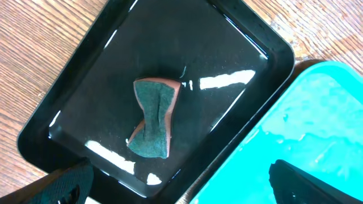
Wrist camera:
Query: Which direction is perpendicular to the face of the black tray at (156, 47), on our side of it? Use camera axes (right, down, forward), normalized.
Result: (0.04, 0.21, -0.98)
